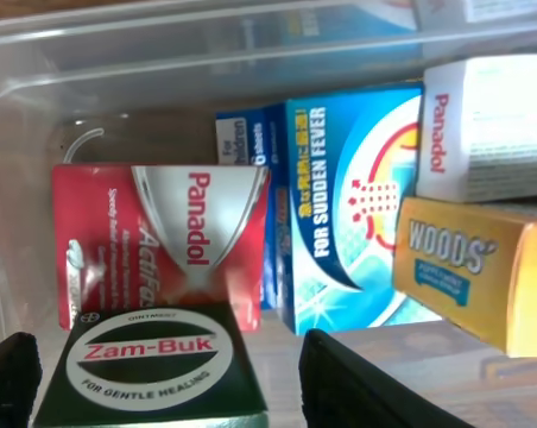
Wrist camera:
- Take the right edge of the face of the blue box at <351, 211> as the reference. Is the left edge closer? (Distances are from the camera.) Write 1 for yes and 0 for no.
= 1
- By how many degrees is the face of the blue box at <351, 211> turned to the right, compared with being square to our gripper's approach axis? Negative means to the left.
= 4
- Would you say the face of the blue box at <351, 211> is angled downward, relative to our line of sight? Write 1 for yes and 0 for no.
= 1
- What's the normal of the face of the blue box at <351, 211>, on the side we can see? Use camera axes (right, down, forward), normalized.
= x=0.33, y=0.15, z=-0.93
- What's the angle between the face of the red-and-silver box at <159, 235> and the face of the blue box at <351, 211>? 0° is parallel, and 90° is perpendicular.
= 5°
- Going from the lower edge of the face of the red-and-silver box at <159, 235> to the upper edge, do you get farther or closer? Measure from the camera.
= closer
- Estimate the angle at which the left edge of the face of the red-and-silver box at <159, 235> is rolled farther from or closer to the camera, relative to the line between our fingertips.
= 1° farther
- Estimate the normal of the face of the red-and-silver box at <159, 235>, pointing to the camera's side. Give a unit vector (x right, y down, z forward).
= x=0.25, y=0.16, z=-0.95
